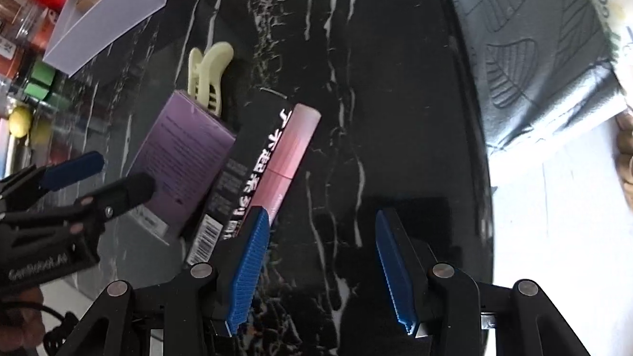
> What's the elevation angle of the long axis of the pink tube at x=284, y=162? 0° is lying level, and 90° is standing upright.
0 deg
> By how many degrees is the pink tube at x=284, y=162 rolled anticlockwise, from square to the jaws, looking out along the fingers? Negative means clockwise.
-25
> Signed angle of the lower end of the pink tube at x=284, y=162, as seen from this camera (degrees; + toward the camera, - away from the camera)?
0
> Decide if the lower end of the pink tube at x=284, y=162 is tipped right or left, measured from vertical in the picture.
left
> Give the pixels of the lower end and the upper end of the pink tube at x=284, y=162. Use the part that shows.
x=259, y=218 and x=309, y=107
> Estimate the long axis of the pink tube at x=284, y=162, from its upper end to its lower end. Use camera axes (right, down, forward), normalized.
(-0.40, 0.91, 0.00)
